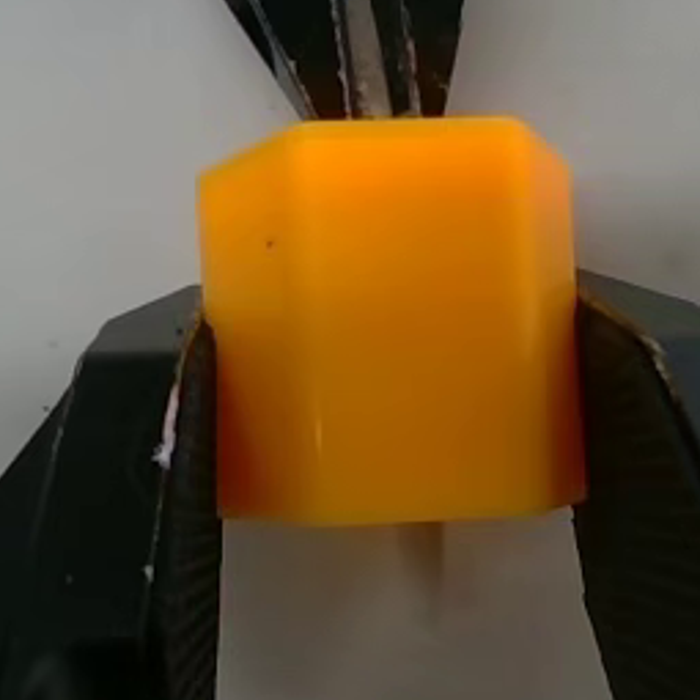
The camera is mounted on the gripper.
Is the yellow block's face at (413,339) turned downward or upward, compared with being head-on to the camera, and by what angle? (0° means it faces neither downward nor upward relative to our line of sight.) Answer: 2° up.
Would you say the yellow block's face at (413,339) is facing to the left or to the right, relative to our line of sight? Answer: Right.
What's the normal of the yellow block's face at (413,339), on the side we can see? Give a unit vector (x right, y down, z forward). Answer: x=0.10, y=-0.02, z=-1.00
